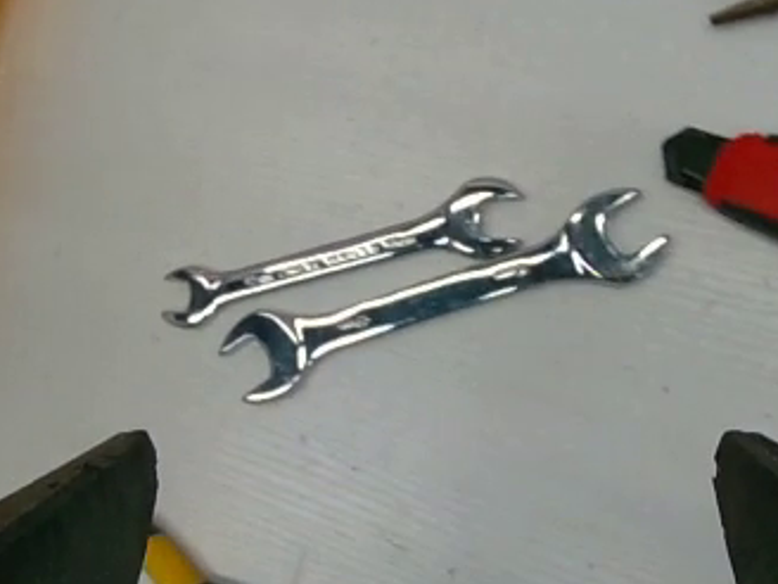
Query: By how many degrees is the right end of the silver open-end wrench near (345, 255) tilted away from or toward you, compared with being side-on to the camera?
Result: 21° toward.
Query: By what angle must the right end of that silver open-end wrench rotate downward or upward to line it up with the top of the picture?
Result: Turn it 15° down.
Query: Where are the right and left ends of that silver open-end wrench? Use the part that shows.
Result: (524, 208) and (160, 304)
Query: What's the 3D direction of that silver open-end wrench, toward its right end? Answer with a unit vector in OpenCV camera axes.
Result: [0.92, -0.23, -0.31]
